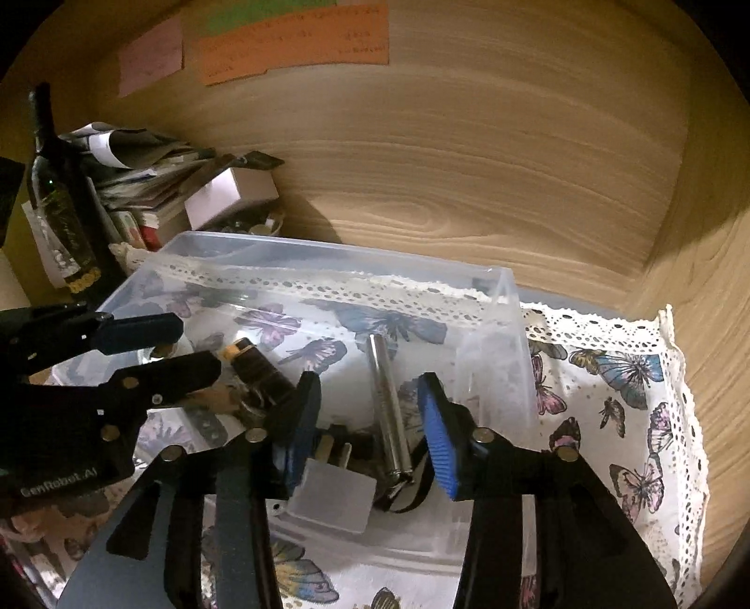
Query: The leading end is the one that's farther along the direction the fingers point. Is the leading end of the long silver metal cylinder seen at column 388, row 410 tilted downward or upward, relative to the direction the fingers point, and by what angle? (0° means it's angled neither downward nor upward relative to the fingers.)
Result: 25° upward
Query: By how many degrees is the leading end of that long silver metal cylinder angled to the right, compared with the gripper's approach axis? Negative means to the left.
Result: -7
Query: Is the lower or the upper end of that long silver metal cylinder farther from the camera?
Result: the upper end
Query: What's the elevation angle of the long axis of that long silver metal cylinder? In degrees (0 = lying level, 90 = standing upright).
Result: 3°
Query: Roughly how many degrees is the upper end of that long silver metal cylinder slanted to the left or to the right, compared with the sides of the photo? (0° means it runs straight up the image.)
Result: 11° to the left
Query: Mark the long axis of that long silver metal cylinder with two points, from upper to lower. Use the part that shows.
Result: column 374, row 333 and column 402, row 486
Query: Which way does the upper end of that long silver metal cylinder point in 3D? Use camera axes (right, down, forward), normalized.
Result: x=-0.13, y=-0.63, z=0.77
